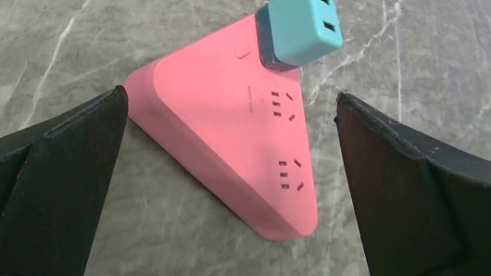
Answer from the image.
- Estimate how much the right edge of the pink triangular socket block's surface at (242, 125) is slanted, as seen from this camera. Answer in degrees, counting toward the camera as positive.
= -44
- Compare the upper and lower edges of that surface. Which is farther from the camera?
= the upper edge
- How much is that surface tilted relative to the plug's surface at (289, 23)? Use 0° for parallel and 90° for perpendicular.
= 87°
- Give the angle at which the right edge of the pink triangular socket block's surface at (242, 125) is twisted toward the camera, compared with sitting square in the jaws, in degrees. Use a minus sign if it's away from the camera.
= -44
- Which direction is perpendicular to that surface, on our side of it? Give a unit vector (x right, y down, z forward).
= x=0.69, y=-0.18, z=-0.70
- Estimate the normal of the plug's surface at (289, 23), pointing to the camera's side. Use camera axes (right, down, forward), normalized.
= x=-0.69, y=-0.04, z=-0.73
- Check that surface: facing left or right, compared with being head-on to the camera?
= left
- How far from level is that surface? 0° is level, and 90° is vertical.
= 78°
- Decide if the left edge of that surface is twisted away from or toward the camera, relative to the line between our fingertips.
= away from the camera
